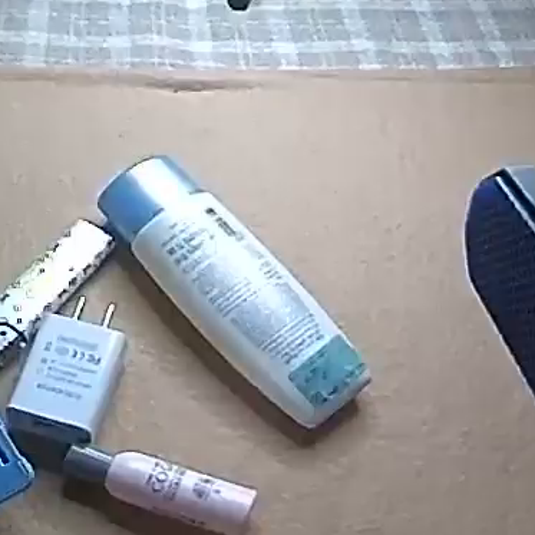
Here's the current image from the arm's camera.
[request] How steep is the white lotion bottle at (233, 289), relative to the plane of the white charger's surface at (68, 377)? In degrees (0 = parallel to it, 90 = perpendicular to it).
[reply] 3°.
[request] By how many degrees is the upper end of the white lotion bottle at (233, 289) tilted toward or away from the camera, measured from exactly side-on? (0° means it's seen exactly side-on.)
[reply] Away from the camera by 17°.
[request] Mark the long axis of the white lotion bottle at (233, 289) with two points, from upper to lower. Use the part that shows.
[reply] (124, 169) and (343, 406)
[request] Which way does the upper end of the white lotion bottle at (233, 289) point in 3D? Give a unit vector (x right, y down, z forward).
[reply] (-0.66, -0.70, 0.28)
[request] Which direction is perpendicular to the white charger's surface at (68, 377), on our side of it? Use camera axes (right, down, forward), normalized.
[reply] (0.14, -0.54, -0.83)
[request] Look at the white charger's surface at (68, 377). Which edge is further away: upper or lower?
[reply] The upper edge.
